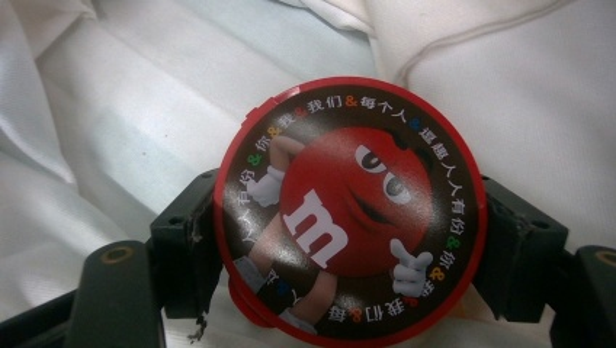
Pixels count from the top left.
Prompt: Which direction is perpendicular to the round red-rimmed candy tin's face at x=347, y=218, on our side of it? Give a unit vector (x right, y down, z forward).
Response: (-0.03, -0.11, -0.99)

